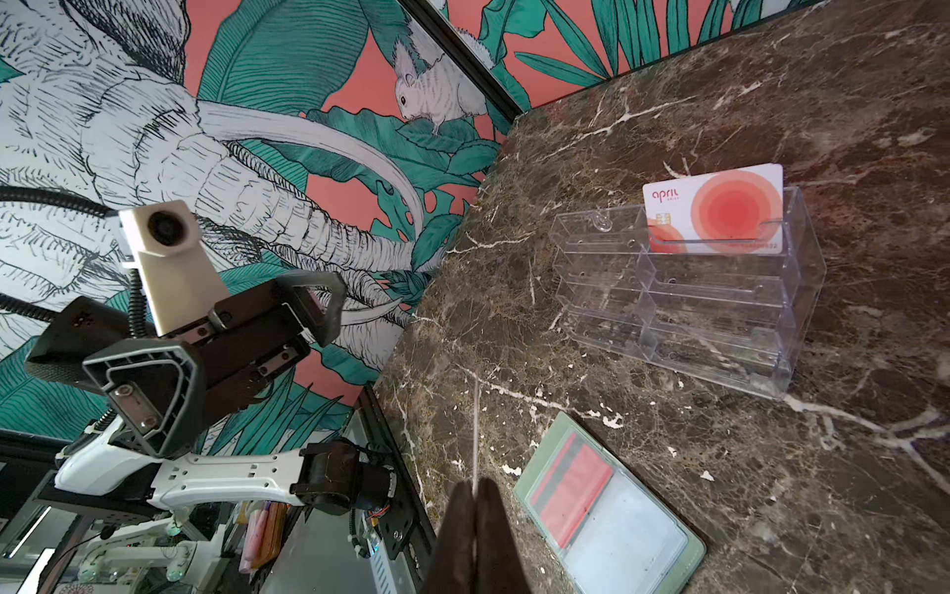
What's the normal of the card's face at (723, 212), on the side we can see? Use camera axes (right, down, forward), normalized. (-0.80, 0.42, -0.43)
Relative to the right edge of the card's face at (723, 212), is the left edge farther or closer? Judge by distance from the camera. farther
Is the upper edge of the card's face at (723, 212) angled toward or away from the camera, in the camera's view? toward
